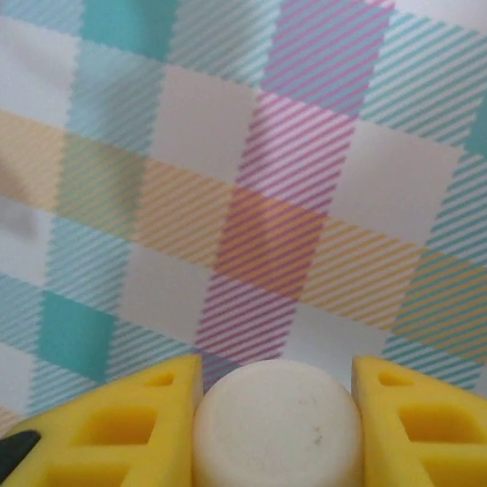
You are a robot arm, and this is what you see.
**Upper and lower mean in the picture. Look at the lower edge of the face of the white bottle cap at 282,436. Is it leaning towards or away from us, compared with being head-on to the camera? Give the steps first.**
Normal (right, down, forward): [0.03, -0.77, -0.64]
Result: Towards.

